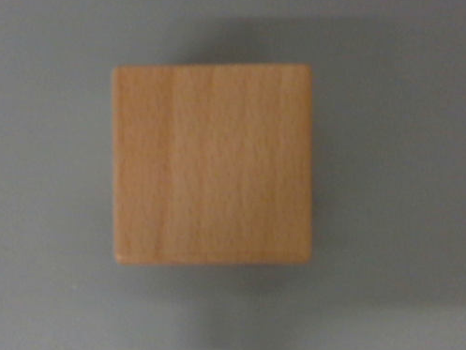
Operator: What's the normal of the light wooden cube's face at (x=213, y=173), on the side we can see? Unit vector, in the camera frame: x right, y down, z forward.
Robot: x=0.05, y=-0.01, z=-1.00
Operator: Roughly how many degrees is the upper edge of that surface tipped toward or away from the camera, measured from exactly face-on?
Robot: away from the camera by 1 deg
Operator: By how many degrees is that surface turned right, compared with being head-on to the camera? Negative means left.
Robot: 1
